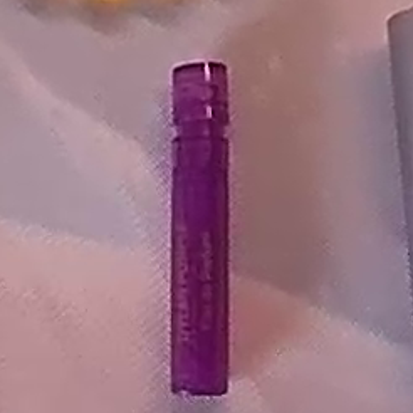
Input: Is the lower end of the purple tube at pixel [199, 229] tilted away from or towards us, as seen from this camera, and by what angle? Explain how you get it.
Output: Ends: lower [199, 395]; upper [201, 62]
Axis, upper to lower (right, down, forward): [-0.01, 0.99, -0.13]
Result: Towards by 6°
